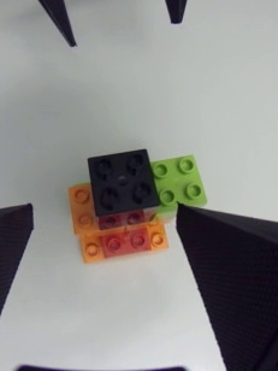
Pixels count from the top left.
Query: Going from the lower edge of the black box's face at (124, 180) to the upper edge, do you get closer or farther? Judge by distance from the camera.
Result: Farther
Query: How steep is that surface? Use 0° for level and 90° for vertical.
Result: 3 degrees
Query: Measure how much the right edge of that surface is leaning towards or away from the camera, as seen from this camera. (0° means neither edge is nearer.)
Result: 0 degrees
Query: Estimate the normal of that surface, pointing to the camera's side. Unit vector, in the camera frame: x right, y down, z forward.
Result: x=0.06, y=-0.30, z=-0.95
